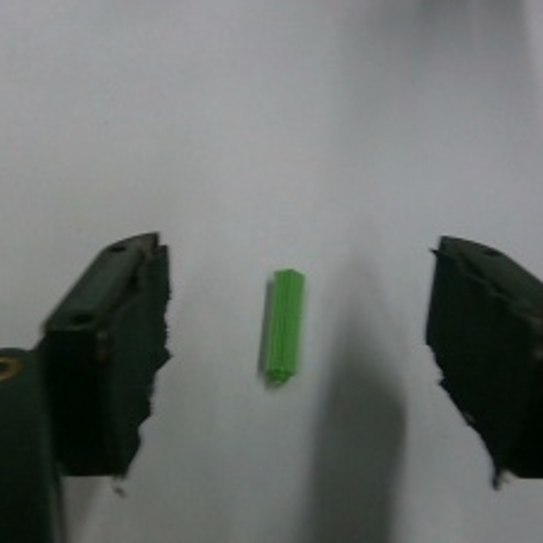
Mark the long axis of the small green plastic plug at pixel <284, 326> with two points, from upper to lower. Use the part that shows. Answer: <289, 269> and <279, 385>
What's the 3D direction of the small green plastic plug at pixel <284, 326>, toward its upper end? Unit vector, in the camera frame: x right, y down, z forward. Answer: (0.09, -0.92, 0.39)
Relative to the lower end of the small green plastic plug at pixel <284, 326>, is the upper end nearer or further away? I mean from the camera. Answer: further away
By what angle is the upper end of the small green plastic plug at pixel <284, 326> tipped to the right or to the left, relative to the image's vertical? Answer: right by 5°
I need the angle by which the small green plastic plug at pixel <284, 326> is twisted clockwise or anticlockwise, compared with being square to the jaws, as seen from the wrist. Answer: clockwise by 8°
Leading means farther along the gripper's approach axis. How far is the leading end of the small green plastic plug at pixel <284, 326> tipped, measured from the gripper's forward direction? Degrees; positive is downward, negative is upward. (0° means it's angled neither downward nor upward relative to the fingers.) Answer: -48
